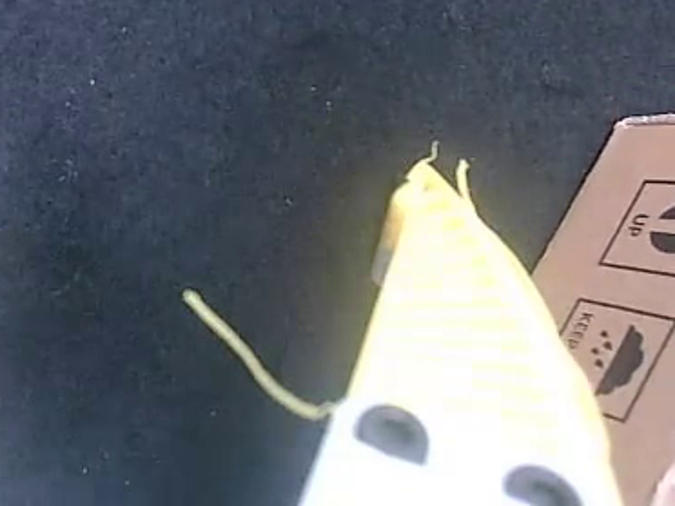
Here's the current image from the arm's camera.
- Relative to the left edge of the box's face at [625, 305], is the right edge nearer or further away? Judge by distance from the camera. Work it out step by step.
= Normal (right, down, forward): (-0.70, -0.54, -0.46)
Result: Nearer
